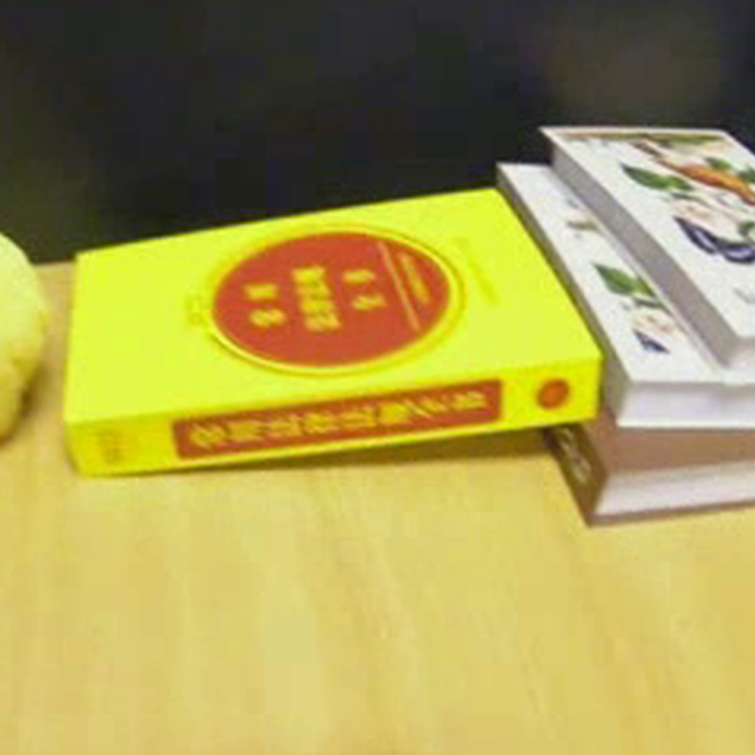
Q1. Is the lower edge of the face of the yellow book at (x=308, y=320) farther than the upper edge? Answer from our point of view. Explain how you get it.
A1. Normal (right, down, forward): [-0.04, -0.78, -0.63]
Result: Nope

